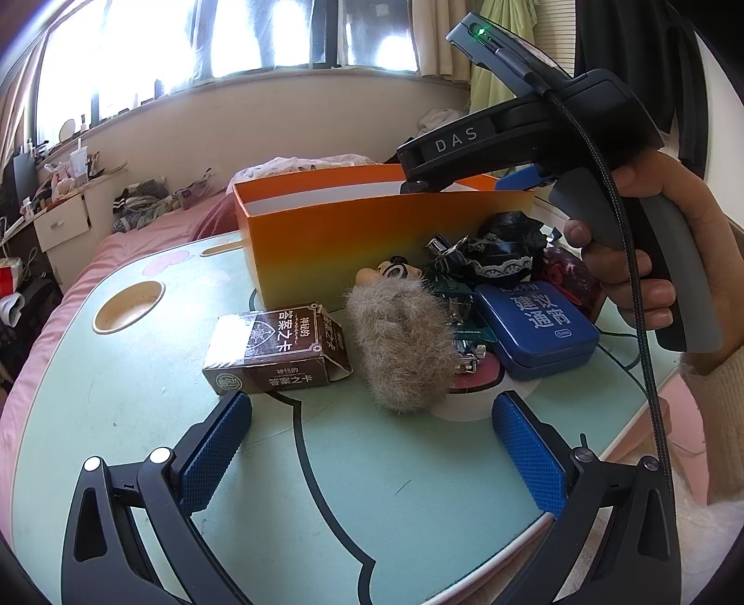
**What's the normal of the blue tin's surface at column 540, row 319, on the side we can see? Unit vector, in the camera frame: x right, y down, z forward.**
(0.00, -0.80, -0.60)

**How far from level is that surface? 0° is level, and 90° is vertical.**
3°.

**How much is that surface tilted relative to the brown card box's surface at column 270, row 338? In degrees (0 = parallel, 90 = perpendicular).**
2°.

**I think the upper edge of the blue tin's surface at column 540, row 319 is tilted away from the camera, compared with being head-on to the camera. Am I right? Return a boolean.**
True

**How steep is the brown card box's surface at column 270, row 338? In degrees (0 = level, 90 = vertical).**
3°.

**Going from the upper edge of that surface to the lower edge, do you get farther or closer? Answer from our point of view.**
Closer.

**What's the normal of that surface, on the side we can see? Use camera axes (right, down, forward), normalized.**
(-0.01, -0.82, -0.58)

